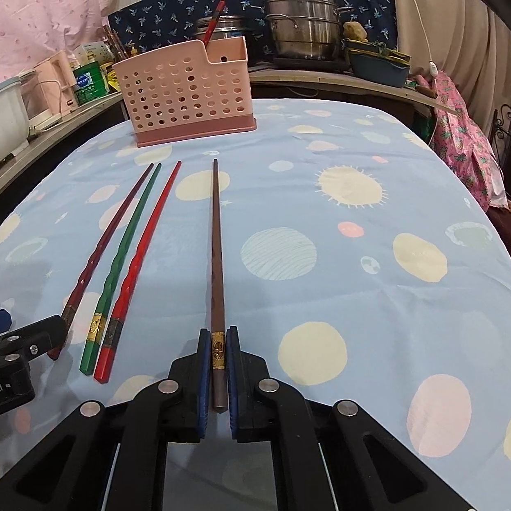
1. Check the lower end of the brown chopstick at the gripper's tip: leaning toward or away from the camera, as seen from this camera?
Toward the camera
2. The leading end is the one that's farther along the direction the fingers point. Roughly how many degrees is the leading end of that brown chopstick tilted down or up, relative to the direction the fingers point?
Up by 33 deg
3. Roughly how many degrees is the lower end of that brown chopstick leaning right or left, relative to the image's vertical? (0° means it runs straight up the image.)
Right by 1 deg
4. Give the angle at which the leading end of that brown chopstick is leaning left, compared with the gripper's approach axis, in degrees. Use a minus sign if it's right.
2
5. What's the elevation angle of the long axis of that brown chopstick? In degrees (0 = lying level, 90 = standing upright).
3 deg
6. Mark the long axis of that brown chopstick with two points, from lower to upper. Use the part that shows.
x=219, y=412 and x=215, y=158
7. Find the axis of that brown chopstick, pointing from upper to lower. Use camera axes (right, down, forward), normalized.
x=0.12, y=0.69, z=-0.71
